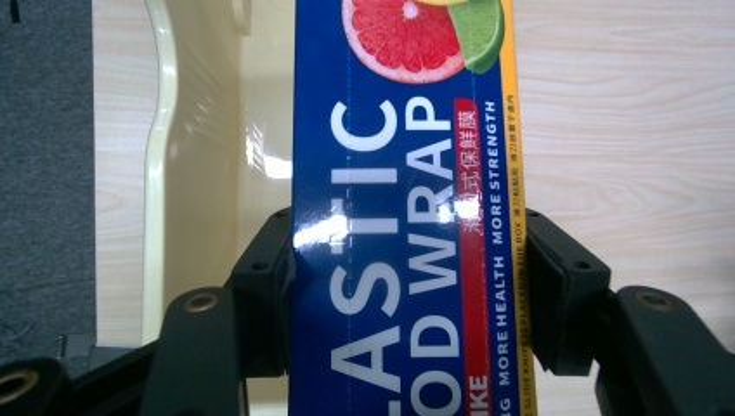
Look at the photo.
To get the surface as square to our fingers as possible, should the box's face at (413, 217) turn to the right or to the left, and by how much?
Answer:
turn it 3 deg left
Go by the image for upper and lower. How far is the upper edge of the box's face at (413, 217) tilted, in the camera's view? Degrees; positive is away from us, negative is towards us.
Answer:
7
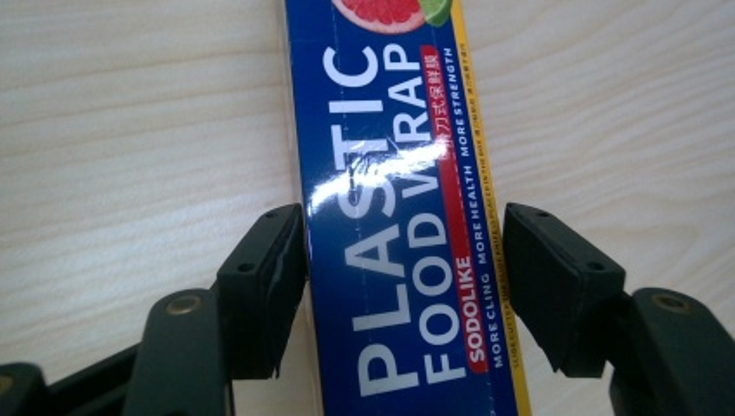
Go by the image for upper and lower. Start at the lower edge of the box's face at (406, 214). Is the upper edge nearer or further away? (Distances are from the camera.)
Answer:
further away
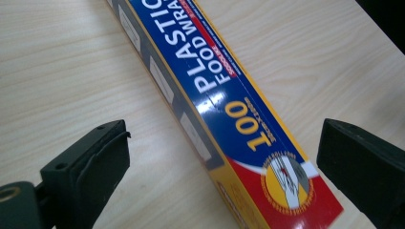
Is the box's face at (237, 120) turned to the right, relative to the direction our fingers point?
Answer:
yep
